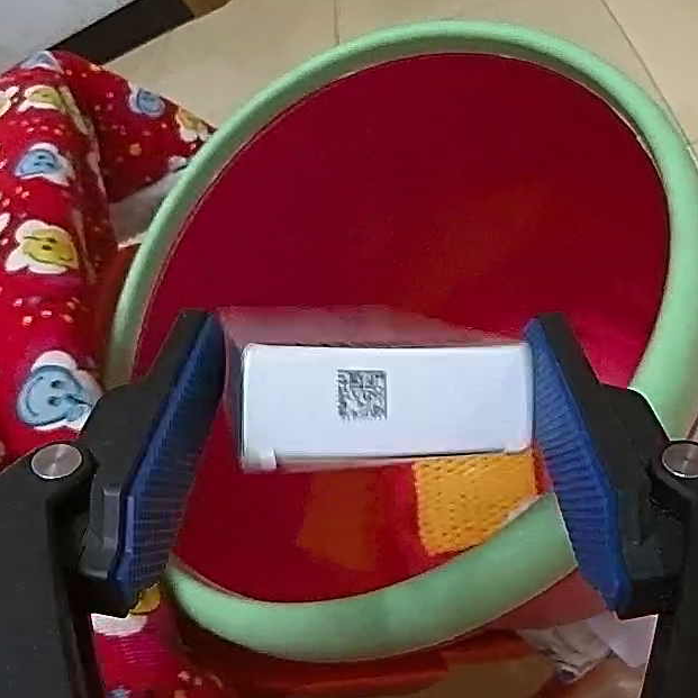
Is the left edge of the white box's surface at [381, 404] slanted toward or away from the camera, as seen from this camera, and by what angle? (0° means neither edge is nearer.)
Toward by 8 degrees.
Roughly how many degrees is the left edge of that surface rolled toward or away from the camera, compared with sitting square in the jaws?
Toward by 8 degrees.
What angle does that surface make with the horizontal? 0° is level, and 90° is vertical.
42 degrees.
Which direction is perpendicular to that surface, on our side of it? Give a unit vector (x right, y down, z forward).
[0.09, -0.03, -1.00]
